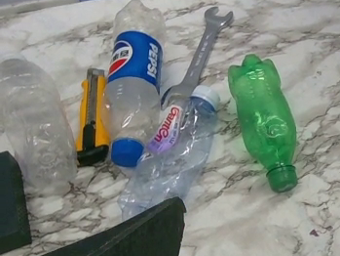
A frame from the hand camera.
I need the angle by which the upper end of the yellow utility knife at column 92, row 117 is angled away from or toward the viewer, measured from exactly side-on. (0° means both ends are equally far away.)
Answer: 44° away
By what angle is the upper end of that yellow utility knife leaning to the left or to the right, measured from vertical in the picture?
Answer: 1° right
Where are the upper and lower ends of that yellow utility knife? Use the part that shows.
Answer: column 93, row 68 and column 91, row 165
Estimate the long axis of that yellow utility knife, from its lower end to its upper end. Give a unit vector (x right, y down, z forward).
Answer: x=-0.08, y=-0.75, z=0.66
